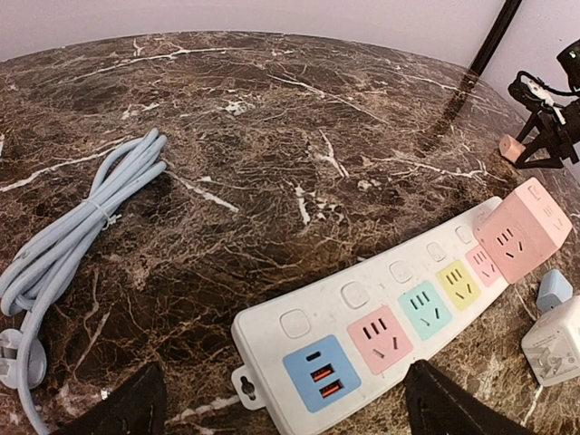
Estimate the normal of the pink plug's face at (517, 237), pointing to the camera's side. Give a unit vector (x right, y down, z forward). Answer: x=-0.85, y=0.28, z=-0.44
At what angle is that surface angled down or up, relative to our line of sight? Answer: 20° down
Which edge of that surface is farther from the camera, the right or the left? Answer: Left
